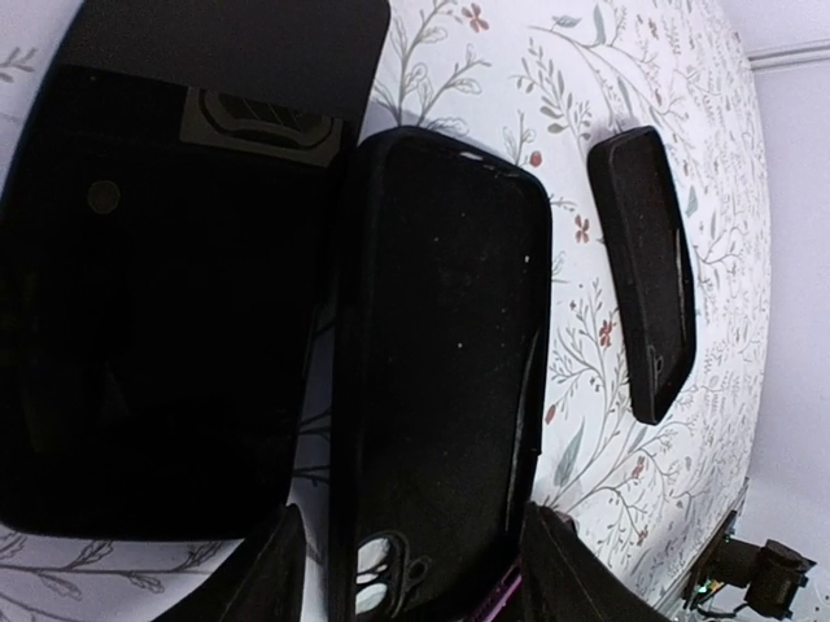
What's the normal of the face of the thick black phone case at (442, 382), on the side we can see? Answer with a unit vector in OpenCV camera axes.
(0.62, 0.09, -0.78)

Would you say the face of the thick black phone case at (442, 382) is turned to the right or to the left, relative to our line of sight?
right

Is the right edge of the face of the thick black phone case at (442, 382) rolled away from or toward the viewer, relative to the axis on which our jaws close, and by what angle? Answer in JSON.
{"direction": "away", "degrees": 38}

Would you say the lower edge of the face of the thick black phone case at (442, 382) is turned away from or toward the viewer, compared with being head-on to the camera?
away

